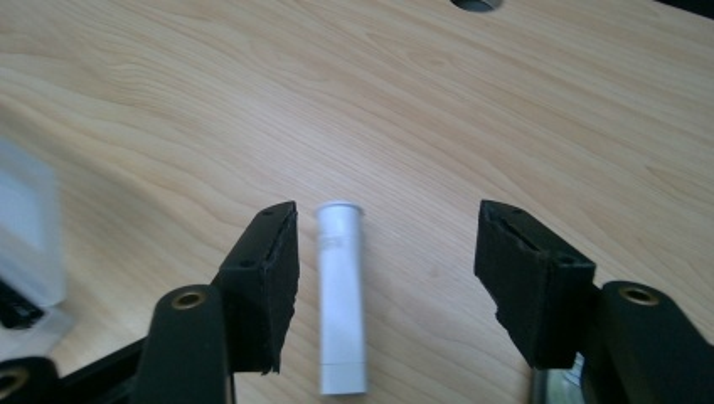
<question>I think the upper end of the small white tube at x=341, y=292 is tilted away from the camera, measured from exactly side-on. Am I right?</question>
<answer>yes</answer>
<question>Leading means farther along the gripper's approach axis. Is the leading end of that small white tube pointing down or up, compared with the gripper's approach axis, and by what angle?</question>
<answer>up by 47°</answer>
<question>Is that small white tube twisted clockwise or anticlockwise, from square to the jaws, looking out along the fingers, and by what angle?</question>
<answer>anticlockwise by 5°</answer>
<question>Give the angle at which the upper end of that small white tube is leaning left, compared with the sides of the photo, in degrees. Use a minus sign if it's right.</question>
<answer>3</answer>
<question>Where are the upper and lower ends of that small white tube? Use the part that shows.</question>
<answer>x=337, y=202 and x=345, y=394</answer>
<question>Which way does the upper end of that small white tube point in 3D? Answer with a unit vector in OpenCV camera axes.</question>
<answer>[-0.06, -0.90, 0.43]</answer>
